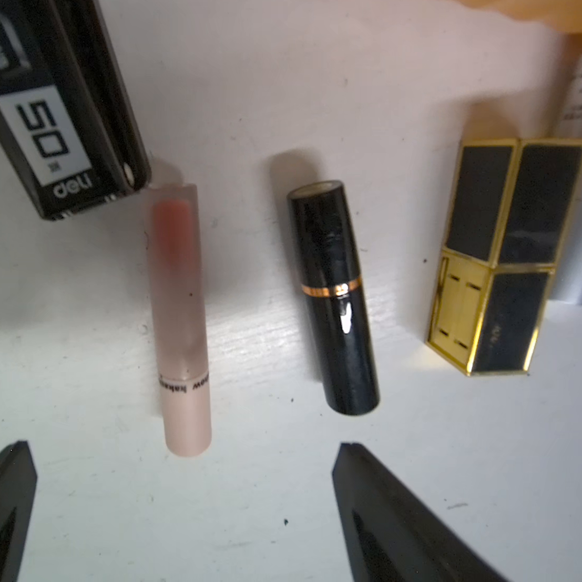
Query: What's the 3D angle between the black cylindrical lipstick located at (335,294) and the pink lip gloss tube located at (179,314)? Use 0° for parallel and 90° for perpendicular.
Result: 13 degrees
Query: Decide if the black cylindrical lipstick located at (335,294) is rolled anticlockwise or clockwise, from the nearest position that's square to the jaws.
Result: anticlockwise
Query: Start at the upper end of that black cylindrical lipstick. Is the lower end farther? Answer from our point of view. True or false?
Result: true
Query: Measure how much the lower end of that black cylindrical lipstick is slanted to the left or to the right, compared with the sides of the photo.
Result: right by 10 degrees
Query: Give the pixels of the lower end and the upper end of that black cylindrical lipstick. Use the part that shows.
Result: (356,415) and (316,182)
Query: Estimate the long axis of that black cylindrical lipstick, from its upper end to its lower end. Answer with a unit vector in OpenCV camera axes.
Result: x=0.19, y=0.89, z=0.43
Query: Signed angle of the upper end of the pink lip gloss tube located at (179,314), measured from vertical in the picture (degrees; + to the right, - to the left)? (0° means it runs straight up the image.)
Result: -4
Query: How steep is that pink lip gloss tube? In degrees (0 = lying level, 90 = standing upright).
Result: 2 degrees
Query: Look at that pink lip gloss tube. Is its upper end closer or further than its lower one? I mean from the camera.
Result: closer
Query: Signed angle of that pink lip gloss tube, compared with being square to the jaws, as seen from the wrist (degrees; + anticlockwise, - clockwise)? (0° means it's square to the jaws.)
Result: 3
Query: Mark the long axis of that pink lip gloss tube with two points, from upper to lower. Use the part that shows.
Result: (169,185) and (190,456)
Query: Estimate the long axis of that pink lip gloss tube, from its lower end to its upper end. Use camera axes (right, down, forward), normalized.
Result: x=0.04, y=-0.92, z=-0.40
